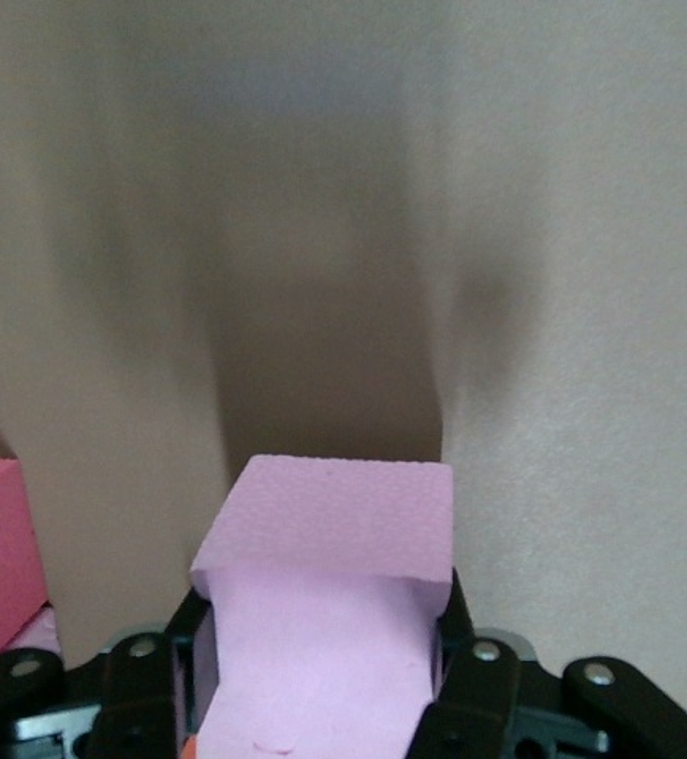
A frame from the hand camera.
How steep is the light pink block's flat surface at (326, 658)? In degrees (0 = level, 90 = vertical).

4 degrees

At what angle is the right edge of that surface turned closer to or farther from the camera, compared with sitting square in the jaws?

6 degrees closer to the camera

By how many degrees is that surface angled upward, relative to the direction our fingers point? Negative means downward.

-9

